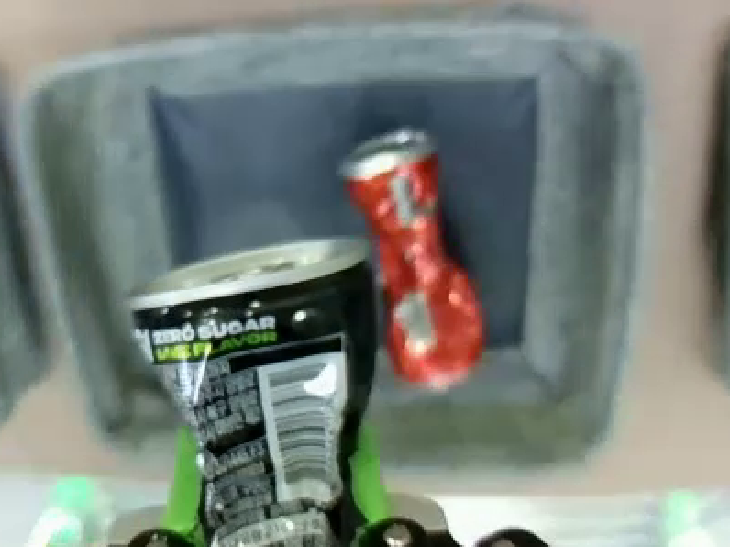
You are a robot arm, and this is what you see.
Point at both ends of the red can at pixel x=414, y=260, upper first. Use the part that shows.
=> x=377, y=136 and x=447, y=385
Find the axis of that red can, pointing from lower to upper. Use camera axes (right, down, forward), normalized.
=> x=-0.28, y=-0.87, z=-0.41
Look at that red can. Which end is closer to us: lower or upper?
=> upper
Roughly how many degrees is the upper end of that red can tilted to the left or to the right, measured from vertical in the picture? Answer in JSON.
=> {"direction": "left", "degrees": 16}
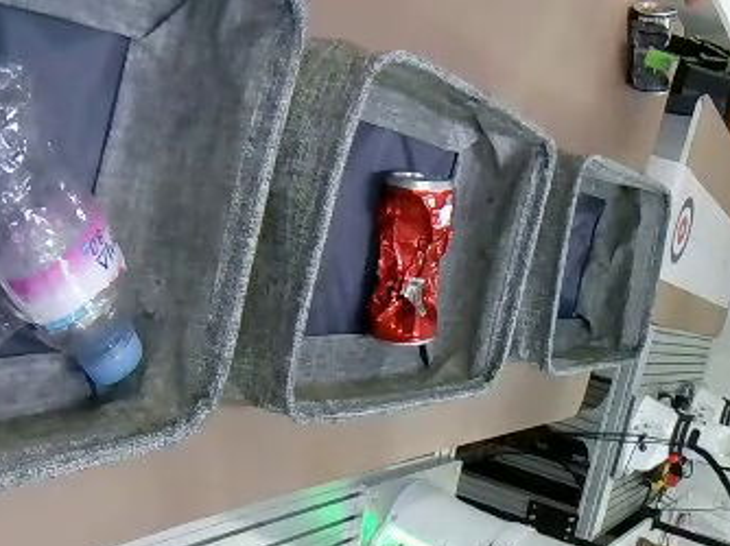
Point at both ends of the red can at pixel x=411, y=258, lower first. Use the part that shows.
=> x=401, y=343 and x=422, y=174
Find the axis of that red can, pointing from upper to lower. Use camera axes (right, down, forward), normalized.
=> x=-0.07, y=0.95, z=0.30
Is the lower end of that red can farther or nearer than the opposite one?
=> farther
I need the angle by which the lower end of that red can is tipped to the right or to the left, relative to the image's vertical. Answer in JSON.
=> {"direction": "left", "degrees": 7}
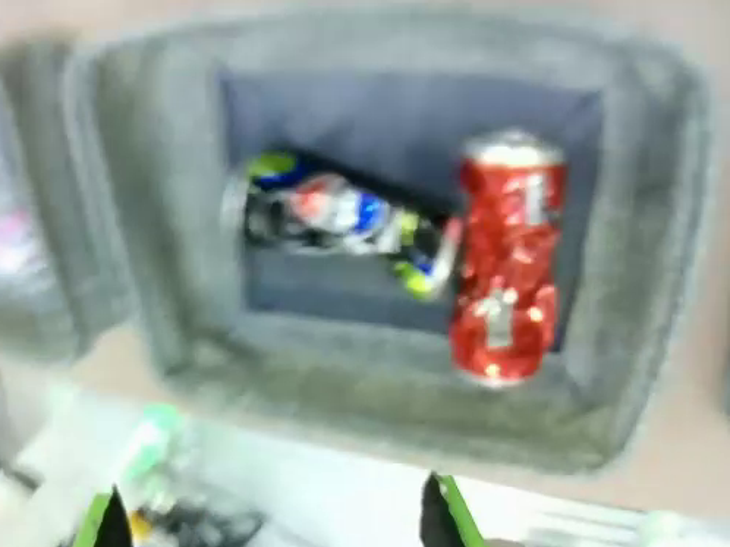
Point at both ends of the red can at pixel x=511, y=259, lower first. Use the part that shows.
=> x=496, y=387 and x=518, y=130
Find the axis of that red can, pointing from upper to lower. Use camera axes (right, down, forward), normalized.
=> x=0.03, y=0.91, z=0.41
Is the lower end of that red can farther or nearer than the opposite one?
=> farther
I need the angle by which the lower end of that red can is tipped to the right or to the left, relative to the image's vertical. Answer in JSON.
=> {"direction": "left", "degrees": 5}
